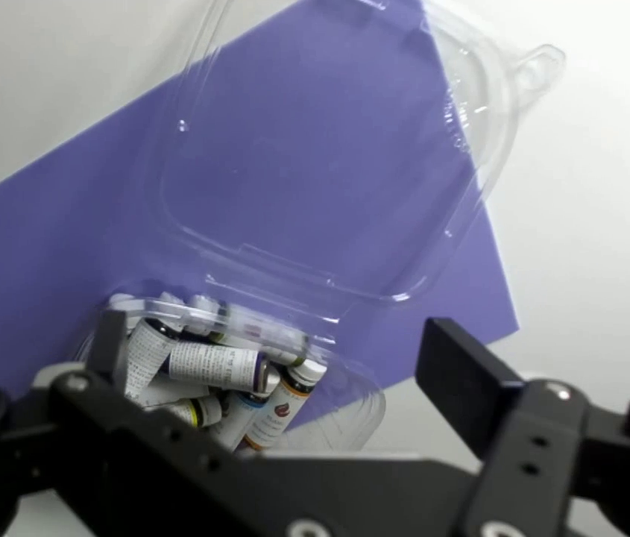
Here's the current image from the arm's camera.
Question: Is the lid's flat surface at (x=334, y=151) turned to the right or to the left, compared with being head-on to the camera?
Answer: To the right.

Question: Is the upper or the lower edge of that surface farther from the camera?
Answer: The lower edge.

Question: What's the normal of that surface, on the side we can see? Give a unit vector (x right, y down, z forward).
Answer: x=0.28, y=0.52, z=-0.81

